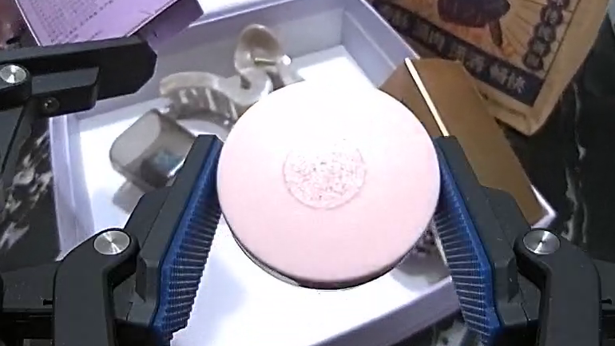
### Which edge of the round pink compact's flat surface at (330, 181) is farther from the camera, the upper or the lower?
The upper edge

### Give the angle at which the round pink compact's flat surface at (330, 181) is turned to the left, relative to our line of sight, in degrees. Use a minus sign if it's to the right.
1

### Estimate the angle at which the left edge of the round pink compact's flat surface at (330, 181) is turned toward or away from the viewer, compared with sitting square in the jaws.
2° away from the viewer

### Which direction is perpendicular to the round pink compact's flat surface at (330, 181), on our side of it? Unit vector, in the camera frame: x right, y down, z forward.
(-0.06, -0.35, -0.93)

